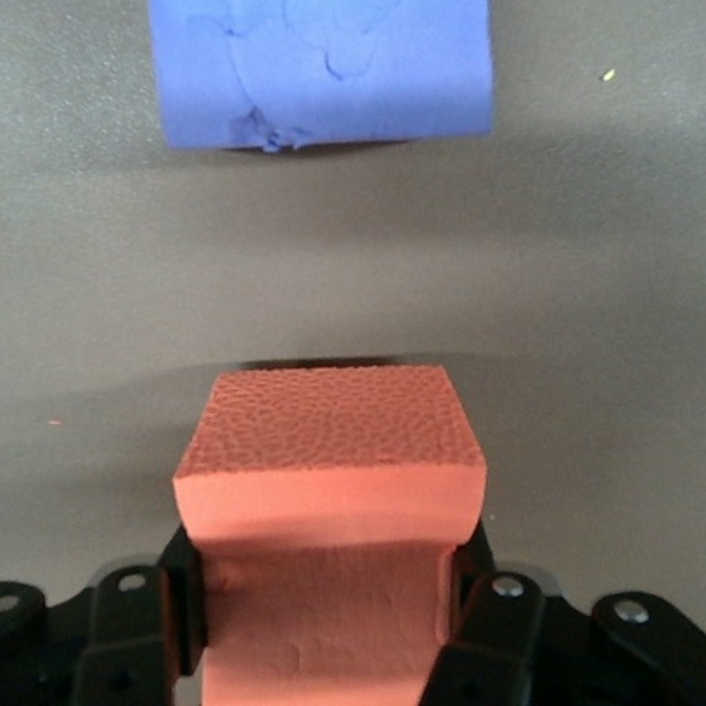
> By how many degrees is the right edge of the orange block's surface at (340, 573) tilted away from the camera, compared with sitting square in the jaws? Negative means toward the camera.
5
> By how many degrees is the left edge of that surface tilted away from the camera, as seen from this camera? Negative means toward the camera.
-2
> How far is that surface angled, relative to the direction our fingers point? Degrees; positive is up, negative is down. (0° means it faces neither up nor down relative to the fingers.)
-9
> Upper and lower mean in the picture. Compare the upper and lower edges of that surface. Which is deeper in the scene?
The lower edge
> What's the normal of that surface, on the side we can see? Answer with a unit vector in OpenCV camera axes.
[0.04, 0.32, -0.95]
